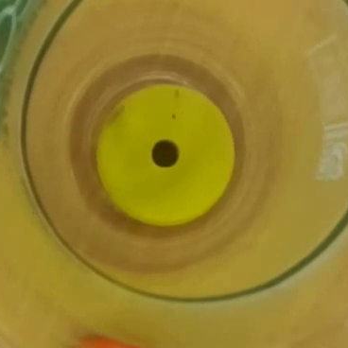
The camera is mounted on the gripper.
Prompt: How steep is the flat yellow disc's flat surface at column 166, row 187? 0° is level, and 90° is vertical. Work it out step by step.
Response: Normal (right, down, forward): (0.13, -0.02, -0.99)
Up: (0.10, -0.04, -0.99)
Result: 2 degrees.

